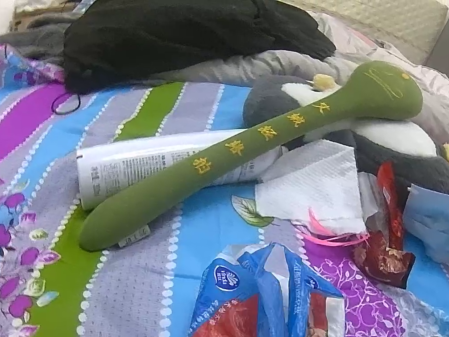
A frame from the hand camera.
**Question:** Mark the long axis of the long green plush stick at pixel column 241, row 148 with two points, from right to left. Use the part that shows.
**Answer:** column 415, row 78 and column 80, row 245

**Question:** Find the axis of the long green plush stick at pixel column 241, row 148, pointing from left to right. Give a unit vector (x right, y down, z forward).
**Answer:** x=0.82, y=-0.44, z=0.36

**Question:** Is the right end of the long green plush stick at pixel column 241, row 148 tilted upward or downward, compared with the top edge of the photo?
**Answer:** up

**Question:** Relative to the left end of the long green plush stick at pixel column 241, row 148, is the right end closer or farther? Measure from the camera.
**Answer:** farther

